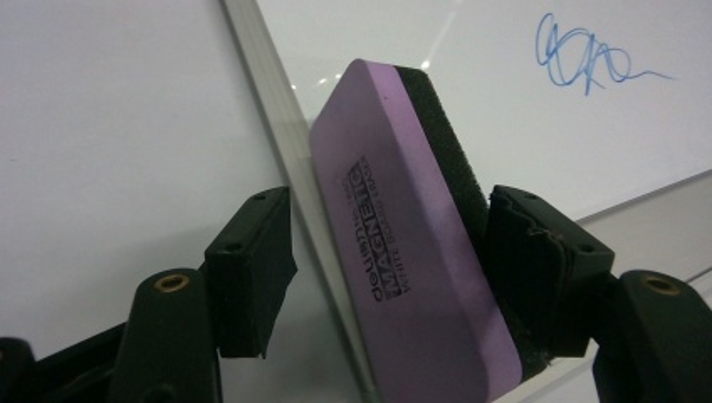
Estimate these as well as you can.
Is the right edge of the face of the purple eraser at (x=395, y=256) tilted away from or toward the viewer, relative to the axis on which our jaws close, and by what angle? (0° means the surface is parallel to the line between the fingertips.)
Toward by 55 degrees
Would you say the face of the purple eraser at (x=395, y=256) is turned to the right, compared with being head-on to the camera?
No
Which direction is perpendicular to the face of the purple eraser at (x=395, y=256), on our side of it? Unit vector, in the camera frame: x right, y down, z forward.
[-0.82, 0.04, -0.57]
